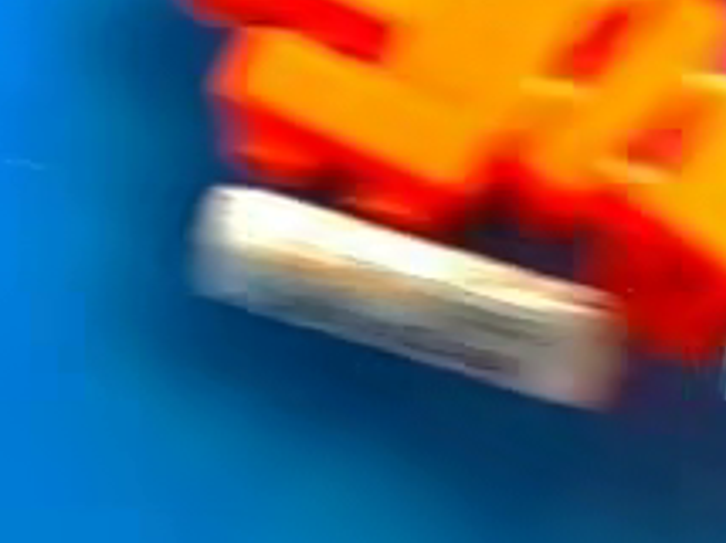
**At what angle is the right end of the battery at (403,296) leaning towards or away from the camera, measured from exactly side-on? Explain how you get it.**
Ends: right (621,363); left (192,231)
Axis, left to right (right, down, forward): [0.95, 0.29, -0.05]
Result: Towards by 1°

